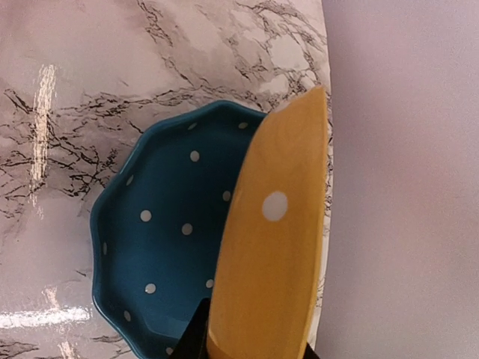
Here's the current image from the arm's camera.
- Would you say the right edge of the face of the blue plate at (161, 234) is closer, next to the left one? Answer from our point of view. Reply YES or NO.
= NO
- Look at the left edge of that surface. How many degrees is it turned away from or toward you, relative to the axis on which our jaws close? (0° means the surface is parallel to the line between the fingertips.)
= Toward me by 35°
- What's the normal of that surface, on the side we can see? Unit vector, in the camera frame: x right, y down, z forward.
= (0.60, 0.03, -0.80)
